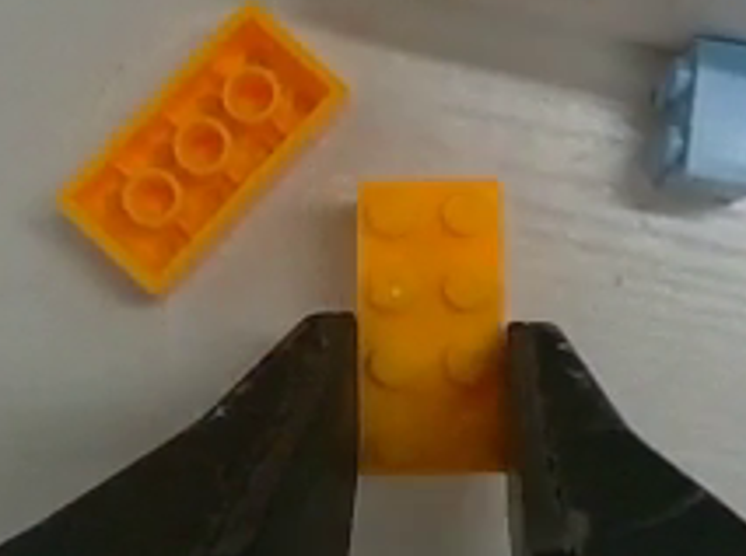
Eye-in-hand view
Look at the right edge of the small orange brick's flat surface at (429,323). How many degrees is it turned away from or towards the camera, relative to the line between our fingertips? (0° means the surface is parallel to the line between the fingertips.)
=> 4 degrees away from the camera
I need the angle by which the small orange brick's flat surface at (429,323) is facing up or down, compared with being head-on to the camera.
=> 6 degrees up
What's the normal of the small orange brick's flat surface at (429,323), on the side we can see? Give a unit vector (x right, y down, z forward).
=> (-0.02, -0.14, -0.99)
